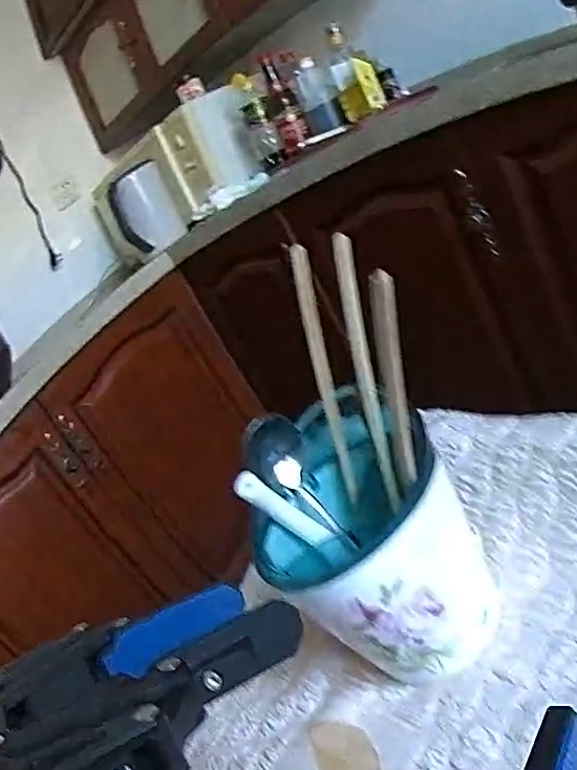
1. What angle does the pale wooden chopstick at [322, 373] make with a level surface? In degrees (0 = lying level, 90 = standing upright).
68 degrees
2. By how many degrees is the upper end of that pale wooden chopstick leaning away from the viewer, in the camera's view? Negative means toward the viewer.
-4
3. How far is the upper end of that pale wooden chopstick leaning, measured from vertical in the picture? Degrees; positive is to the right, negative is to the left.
-13
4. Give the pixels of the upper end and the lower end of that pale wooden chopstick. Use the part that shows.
[297, 243] and [355, 501]
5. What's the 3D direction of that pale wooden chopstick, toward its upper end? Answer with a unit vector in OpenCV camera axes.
[-0.27, -0.96, -0.08]
